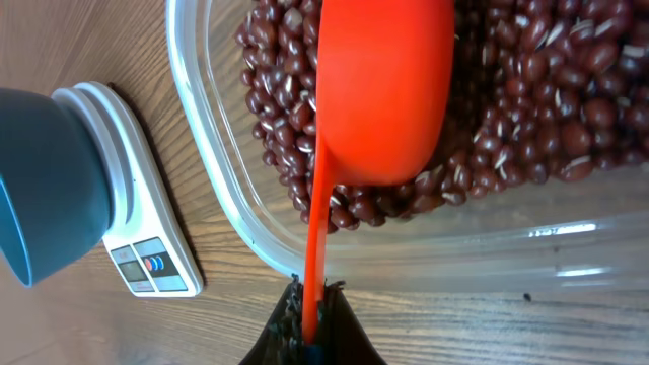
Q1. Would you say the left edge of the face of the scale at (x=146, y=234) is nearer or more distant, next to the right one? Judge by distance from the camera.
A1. more distant

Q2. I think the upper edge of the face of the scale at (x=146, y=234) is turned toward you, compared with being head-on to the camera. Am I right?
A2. yes

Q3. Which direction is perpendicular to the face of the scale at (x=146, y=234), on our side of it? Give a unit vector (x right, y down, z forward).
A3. [-0.55, 0.32, -0.77]

